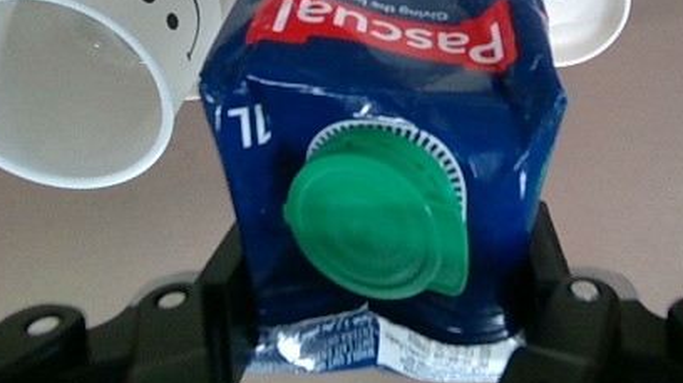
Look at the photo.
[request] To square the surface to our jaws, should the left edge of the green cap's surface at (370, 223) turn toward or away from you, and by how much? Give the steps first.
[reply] Normal (right, down, forward): (-0.28, 0.54, -0.79)
Line between the fingertips: (0.99, 0.01, -0.14)
Result: Turn it 10° toward me.
